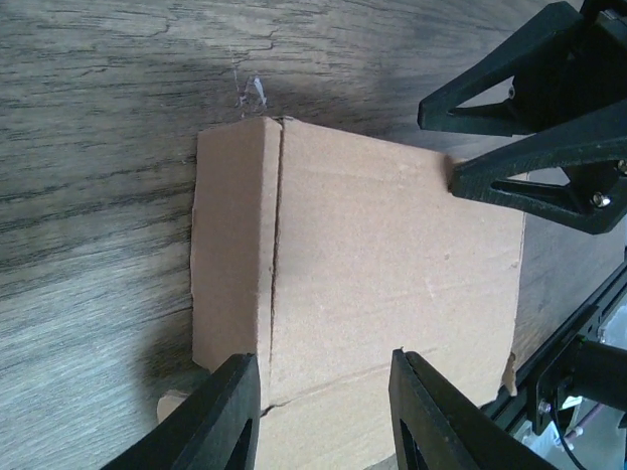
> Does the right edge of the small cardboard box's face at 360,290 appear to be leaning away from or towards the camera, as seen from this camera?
Away from the camera
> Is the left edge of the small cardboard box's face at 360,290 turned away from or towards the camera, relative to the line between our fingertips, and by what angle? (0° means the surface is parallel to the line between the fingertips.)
40° towards the camera
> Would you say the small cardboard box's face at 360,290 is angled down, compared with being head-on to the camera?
Yep
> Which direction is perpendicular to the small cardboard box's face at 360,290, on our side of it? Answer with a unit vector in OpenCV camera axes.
x=0.62, y=0.12, z=-0.78
